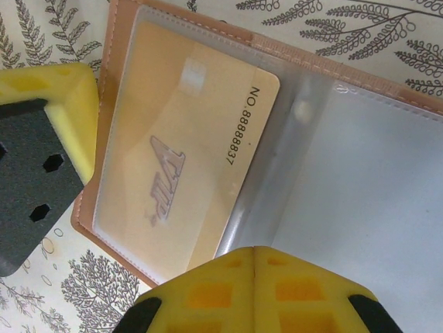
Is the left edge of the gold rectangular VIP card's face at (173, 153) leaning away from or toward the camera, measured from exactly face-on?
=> Away
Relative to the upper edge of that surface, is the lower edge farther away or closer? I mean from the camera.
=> Farther away
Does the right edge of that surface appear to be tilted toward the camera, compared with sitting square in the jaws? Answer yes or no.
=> Yes
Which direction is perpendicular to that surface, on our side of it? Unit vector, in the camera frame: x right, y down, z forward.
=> x=-0.47, y=0.24, z=-0.85
